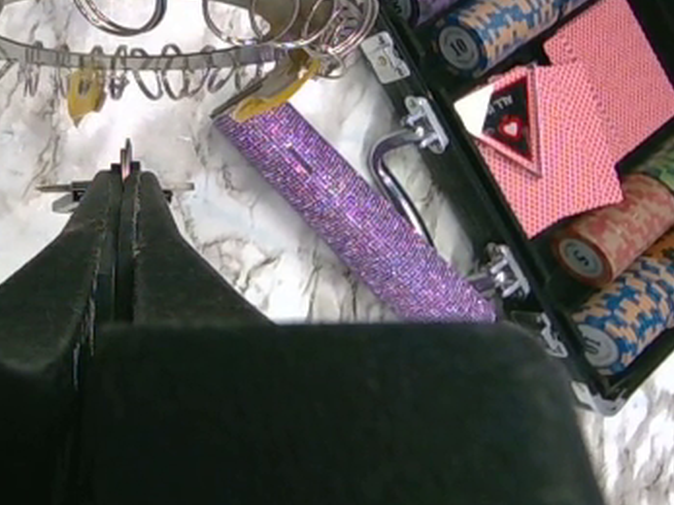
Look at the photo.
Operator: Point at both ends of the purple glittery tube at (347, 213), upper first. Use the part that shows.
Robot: (234, 100) and (473, 340)
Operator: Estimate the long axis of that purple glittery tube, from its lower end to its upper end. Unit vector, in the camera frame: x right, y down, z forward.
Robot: x=-0.66, y=-0.66, z=-0.37
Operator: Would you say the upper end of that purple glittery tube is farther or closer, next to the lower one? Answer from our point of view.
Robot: Closer.
